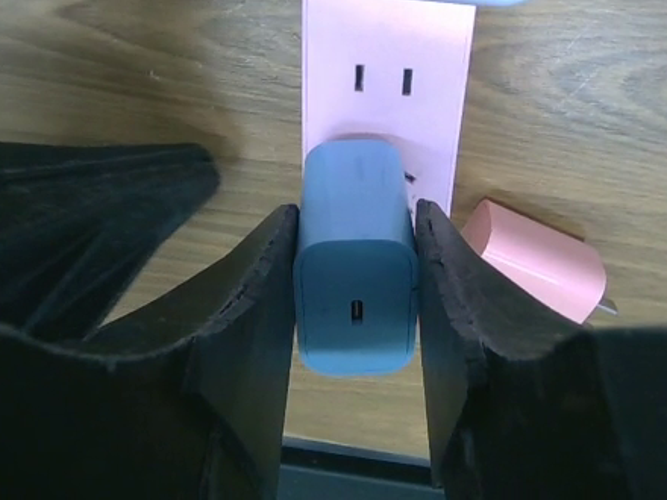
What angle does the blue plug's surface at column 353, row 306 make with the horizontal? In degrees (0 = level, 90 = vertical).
9°
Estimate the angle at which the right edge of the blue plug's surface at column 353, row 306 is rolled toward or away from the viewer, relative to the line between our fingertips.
2° away from the viewer
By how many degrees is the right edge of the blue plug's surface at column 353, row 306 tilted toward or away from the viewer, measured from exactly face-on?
0°
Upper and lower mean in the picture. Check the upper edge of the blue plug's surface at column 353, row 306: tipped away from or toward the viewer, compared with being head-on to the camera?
toward the viewer
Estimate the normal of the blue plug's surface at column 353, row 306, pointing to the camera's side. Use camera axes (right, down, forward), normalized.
[-0.03, 0.52, -0.85]
